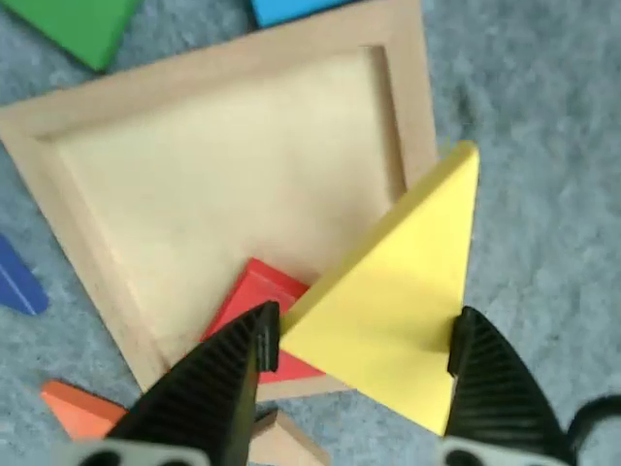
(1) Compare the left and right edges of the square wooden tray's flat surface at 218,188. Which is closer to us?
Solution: right
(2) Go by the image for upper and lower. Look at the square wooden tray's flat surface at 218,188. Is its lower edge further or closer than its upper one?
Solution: further
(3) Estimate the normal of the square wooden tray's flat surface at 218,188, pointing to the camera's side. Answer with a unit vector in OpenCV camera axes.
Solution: x=-0.10, y=0.44, z=-0.89
